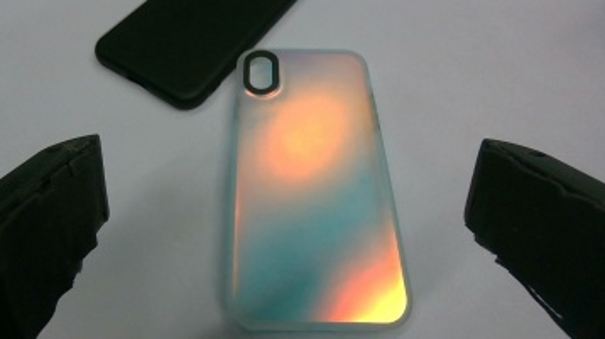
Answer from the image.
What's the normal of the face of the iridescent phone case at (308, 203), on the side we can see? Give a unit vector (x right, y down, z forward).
x=0.09, y=-0.41, z=-0.91
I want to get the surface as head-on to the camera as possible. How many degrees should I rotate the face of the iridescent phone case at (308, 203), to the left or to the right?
turn it 7° to the left
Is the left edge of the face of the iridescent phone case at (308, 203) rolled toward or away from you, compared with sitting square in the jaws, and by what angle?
2° away from me
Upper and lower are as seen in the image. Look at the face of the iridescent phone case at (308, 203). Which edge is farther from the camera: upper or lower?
the upper edge
